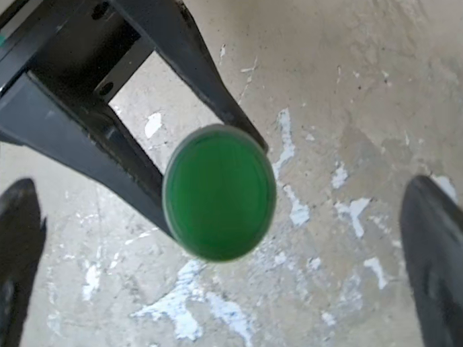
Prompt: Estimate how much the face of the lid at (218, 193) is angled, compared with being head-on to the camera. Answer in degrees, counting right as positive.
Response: -1

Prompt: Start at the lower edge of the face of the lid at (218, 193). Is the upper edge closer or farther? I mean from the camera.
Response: closer

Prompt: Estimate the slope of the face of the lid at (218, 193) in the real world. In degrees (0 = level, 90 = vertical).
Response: 13 degrees

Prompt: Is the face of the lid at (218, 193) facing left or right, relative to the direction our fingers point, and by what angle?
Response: left by 2 degrees

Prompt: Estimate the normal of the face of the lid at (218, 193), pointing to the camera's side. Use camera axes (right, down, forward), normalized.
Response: (0.00, 0.13, -0.99)

